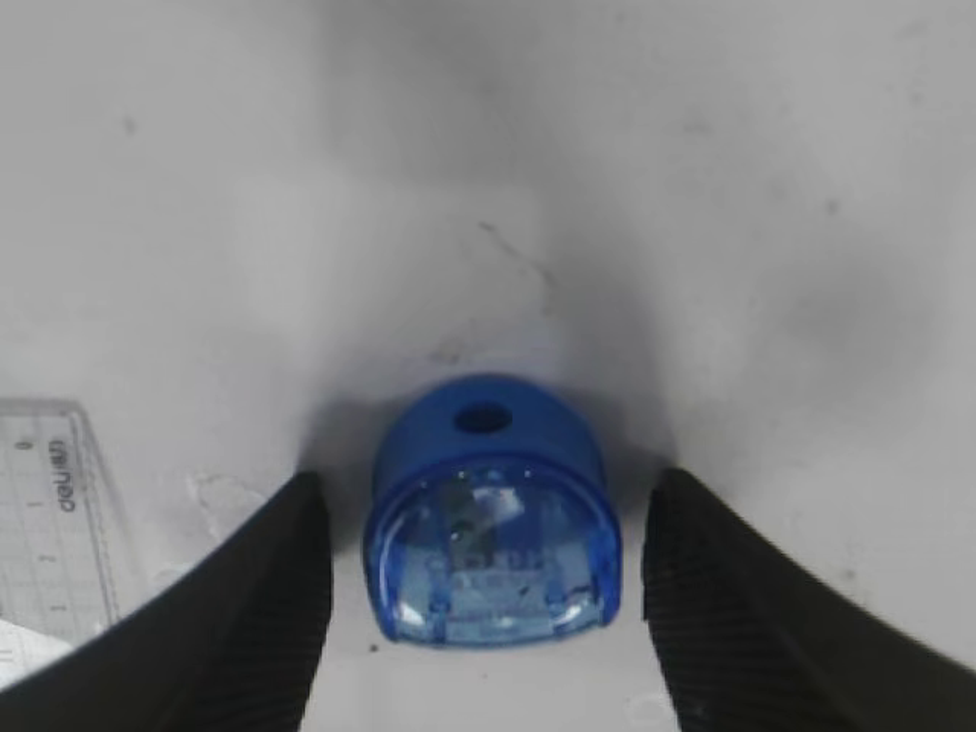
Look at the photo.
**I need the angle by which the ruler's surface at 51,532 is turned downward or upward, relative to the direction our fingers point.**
3° down

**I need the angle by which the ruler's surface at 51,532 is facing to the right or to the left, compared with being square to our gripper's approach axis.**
3° right

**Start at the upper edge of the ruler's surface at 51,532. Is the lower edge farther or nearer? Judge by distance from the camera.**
farther

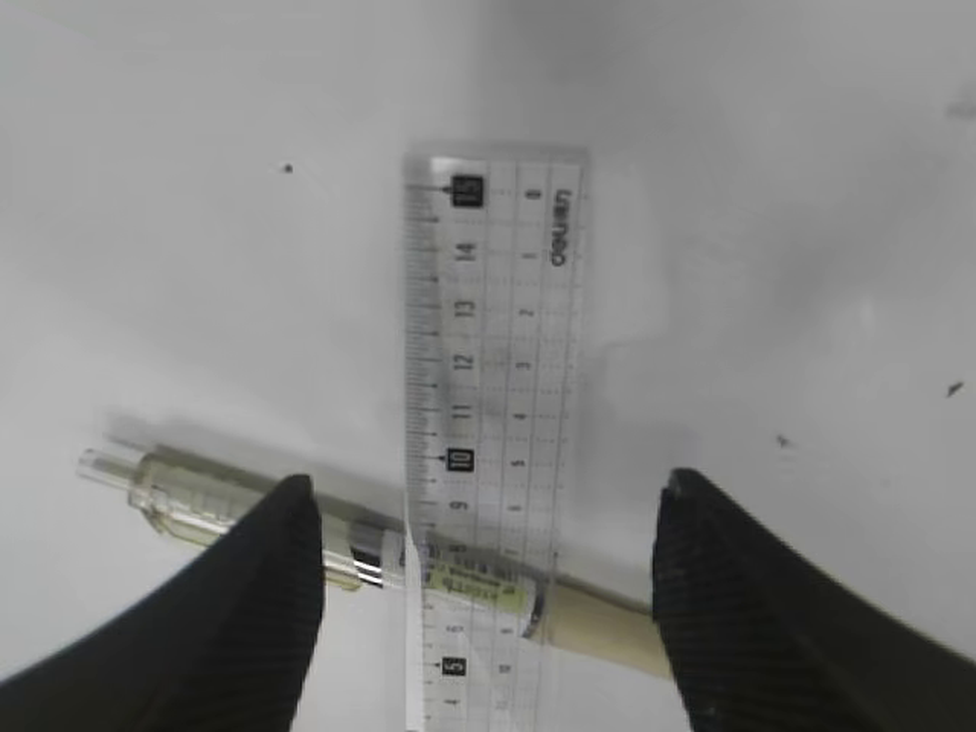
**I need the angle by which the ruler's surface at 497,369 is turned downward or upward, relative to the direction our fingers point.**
6° down

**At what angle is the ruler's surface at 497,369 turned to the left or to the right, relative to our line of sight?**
4° left

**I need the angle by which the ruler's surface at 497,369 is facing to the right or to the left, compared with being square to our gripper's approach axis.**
5° left

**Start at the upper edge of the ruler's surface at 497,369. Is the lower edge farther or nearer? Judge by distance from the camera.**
farther

